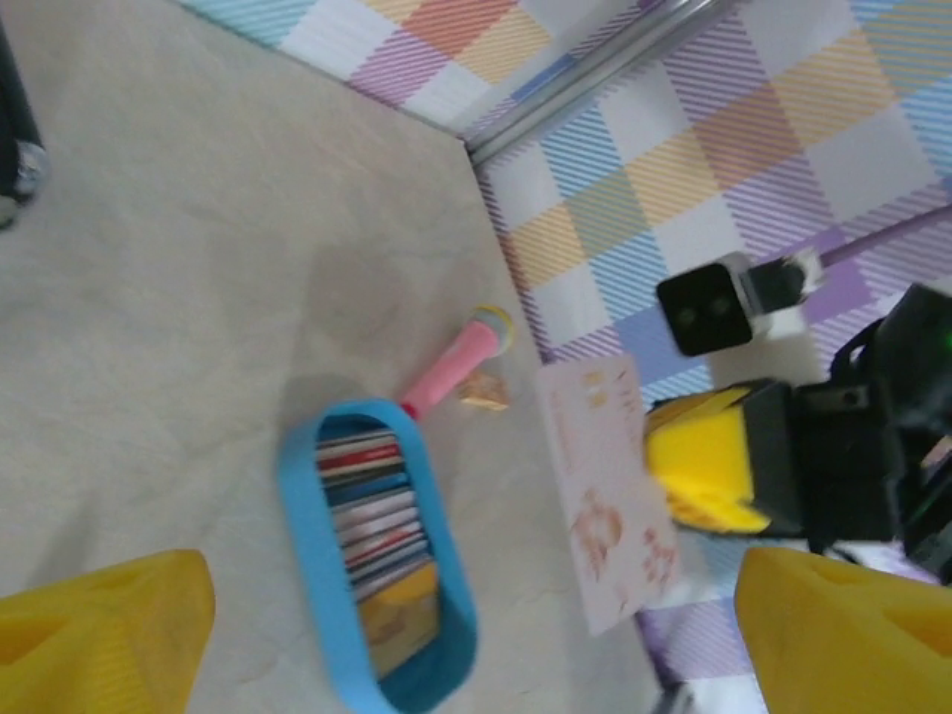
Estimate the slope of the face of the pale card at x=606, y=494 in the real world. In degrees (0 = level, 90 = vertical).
22 degrees

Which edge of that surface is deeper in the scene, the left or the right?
The right edge

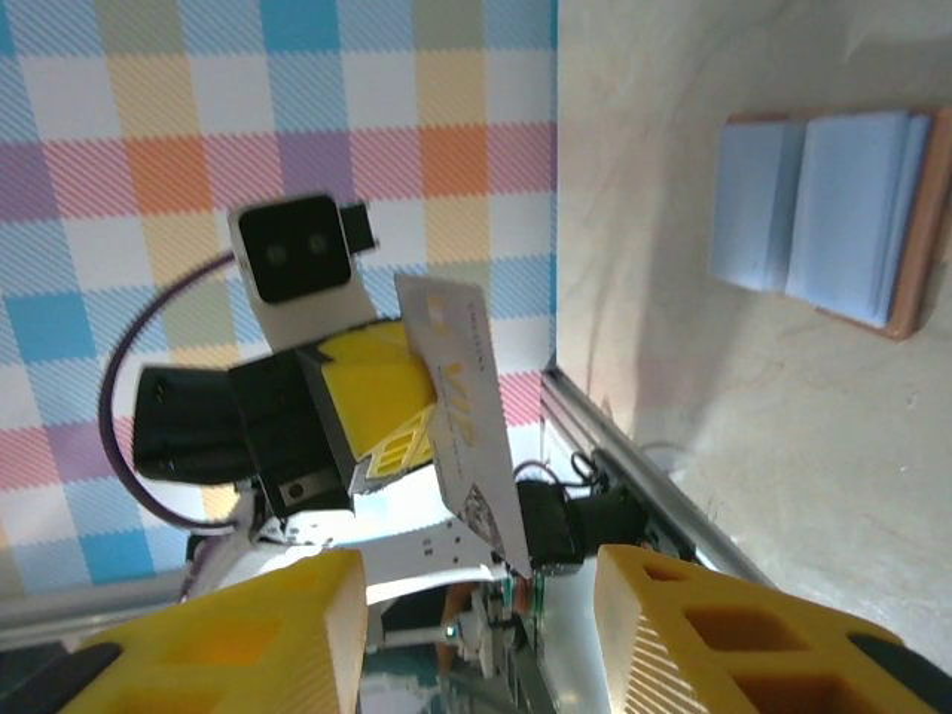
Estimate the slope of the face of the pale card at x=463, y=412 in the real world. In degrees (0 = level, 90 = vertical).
20 degrees

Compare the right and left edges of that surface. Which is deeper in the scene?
The left edge

